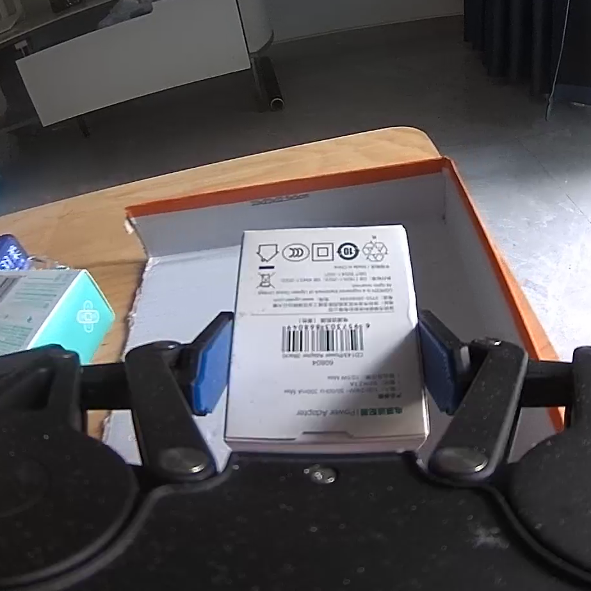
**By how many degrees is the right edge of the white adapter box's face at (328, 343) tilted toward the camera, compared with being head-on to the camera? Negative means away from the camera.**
3

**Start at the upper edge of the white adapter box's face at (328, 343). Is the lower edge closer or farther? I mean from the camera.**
Closer.

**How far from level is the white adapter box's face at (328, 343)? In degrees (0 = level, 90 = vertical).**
10°.

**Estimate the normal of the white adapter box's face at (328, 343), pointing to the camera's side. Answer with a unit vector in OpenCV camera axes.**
x=-0.10, y=-0.52, z=-0.85

